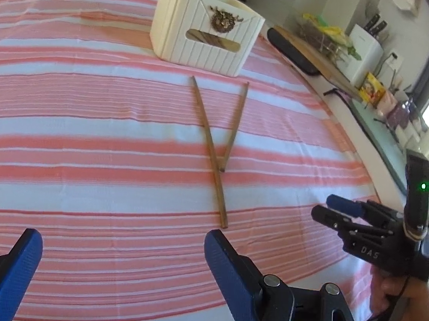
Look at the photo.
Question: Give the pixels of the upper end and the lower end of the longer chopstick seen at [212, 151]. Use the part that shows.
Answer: [192, 76] and [225, 228]

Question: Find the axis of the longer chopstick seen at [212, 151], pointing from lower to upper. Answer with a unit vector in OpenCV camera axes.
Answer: [-0.16, -0.79, 0.60]

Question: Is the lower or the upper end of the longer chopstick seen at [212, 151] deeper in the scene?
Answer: upper

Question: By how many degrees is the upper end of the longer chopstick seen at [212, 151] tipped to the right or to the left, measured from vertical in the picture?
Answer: left by 12 deg

